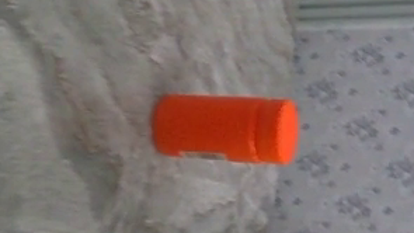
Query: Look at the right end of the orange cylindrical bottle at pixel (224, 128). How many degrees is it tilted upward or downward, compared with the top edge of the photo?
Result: Downward by 5 degrees
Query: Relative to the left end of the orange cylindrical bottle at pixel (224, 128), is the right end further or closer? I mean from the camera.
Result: Closer
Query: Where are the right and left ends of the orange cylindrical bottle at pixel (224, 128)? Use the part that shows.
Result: (297, 135) and (152, 122)
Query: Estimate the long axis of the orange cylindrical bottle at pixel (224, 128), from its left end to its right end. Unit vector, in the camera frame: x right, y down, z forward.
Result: (0.90, 0.07, -0.43)
